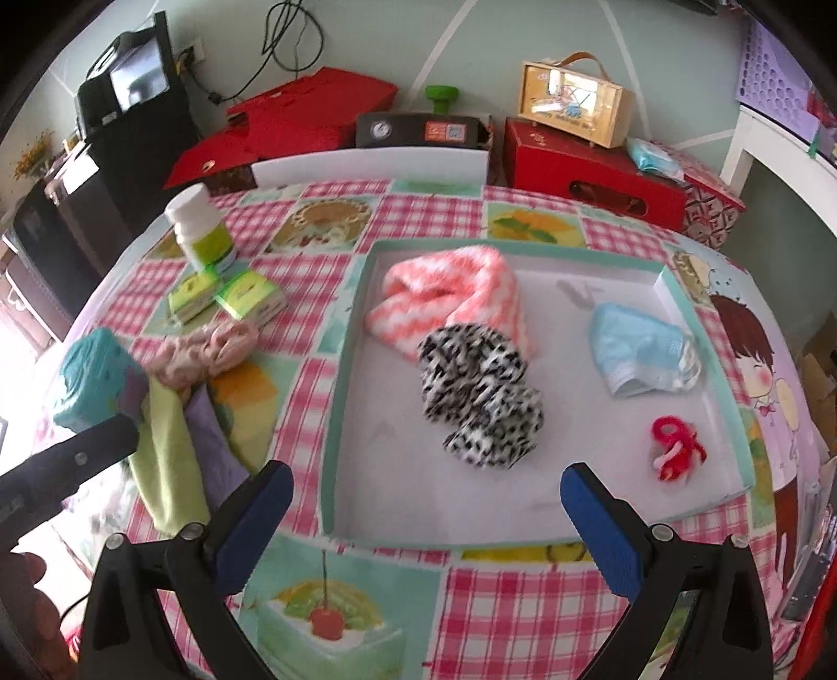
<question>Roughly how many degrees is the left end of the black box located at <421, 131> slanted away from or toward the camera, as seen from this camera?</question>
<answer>Away from the camera by 2 degrees.</answer>
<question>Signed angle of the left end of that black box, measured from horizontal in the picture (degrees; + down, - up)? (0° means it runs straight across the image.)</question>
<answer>-1</answer>
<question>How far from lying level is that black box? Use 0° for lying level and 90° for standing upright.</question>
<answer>3 degrees.</answer>
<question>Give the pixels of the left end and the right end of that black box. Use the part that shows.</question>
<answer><353, 133> and <489, 135></answer>
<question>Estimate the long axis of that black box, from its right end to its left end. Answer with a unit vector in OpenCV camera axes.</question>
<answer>(-1.00, -0.04, 0.03)</answer>
